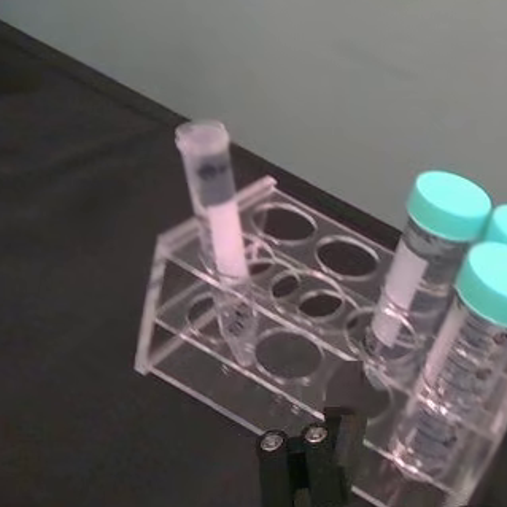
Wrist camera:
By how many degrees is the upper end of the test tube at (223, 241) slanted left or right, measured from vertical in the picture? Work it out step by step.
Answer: Ends: upper (200, 120); lower (247, 365)
Result: Left by 11 degrees.
